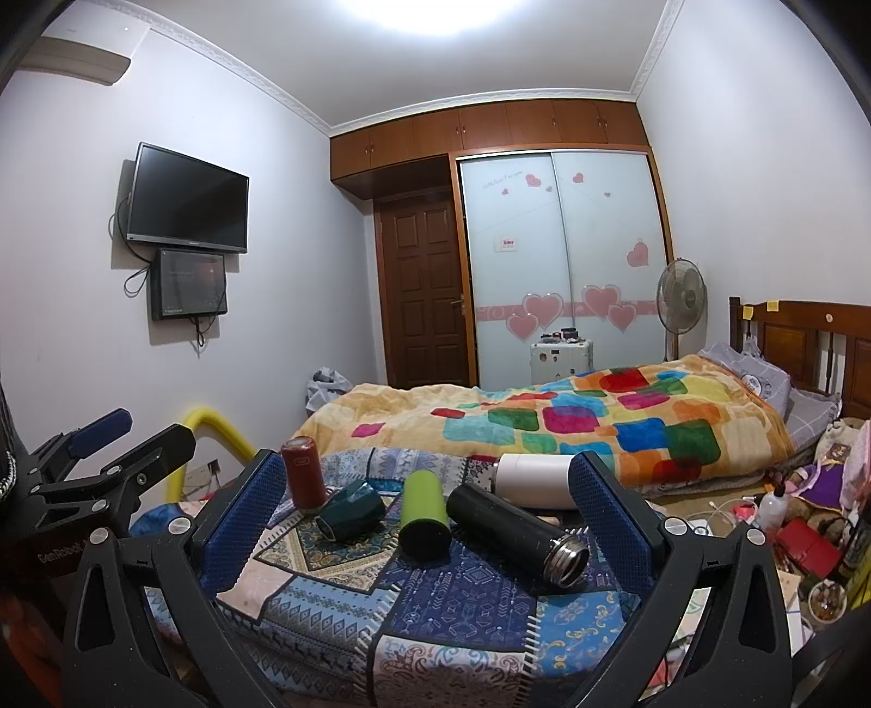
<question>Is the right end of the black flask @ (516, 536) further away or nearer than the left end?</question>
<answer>nearer</answer>
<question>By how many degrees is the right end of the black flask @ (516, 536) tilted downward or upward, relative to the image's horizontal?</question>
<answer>35 degrees downward</answer>
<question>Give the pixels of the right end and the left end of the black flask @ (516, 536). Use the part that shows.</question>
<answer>(580, 578) and (453, 490)</answer>
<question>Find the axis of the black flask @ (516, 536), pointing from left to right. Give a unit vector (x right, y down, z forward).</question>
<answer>[0.50, 0.10, -0.86]</answer>
